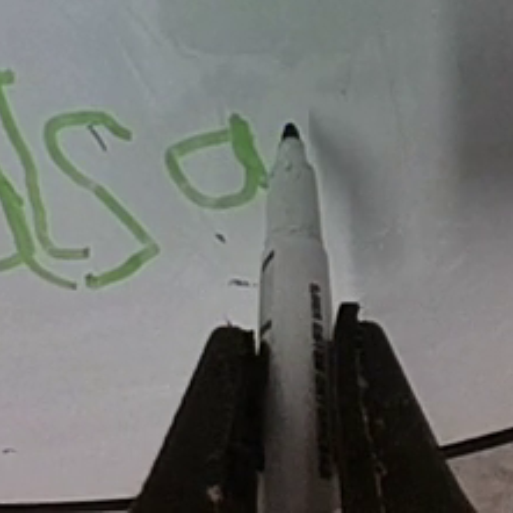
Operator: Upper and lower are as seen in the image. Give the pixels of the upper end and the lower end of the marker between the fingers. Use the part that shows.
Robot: (295, 124) and (297, 512)
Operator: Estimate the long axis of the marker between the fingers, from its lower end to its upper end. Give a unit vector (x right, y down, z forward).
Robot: (0.04, -0.49, 0.87)
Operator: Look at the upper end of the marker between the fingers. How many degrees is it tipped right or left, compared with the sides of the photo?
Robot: 0°
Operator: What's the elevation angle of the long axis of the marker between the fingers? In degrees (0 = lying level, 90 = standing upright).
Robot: 42°
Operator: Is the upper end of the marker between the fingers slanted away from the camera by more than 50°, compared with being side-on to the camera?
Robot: yes
